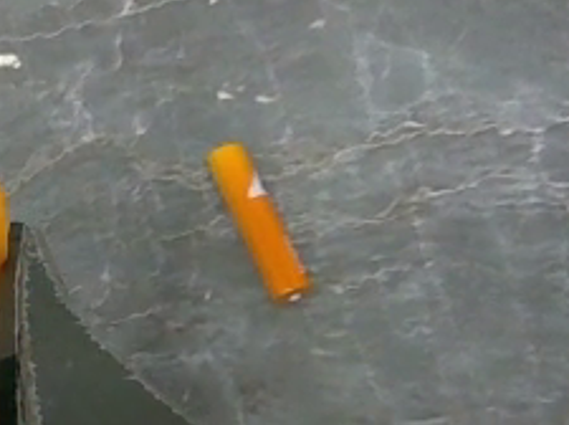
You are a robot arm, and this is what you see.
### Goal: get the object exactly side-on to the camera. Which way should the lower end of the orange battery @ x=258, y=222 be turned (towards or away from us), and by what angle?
Turn it 20 degrees away from us.

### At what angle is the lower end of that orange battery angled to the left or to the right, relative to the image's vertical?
26 degrees to the right.

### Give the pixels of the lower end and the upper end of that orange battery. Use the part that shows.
x=296, y=299 and x=221, y=146

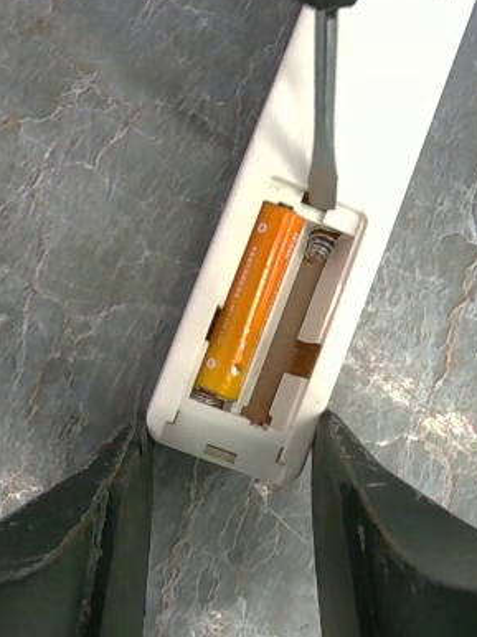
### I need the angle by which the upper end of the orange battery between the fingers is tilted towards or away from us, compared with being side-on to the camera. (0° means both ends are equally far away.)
3 degrees away from us.

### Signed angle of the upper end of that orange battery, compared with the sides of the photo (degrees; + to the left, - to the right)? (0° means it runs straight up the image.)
-22

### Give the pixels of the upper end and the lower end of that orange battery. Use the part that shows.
x=289, y=208 and x=211, y=404

